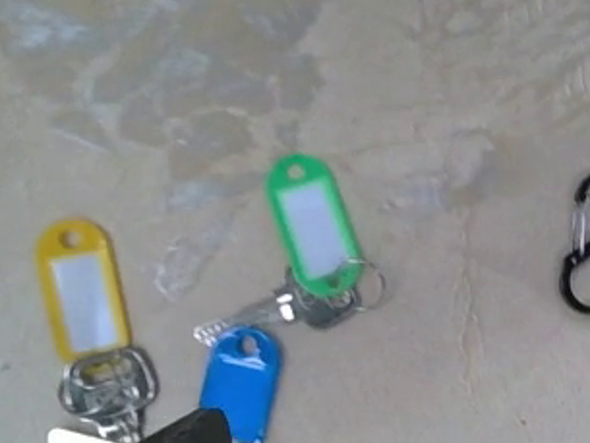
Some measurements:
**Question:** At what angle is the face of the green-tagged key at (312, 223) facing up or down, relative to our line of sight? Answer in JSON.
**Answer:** {"direction": "up", "degrees": 12}

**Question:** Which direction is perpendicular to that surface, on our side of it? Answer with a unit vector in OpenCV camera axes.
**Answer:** (-0.10, -0.21, -0.97)

